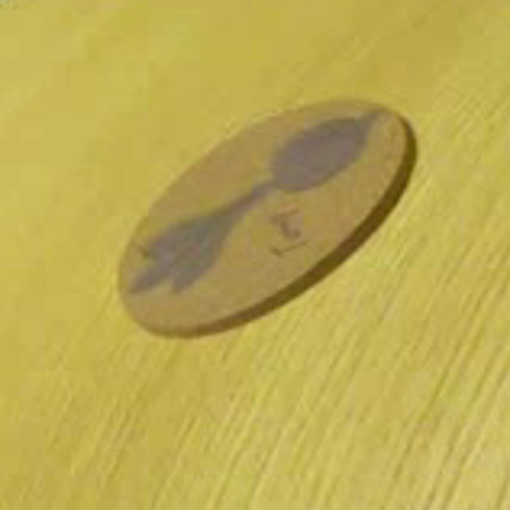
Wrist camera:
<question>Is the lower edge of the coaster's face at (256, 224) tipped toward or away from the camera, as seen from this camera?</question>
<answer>toward</answer>
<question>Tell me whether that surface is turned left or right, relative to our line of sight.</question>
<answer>left</answer>
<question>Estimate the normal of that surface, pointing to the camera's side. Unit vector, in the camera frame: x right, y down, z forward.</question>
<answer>[-0.53, -0.61, -0.59]</answer>
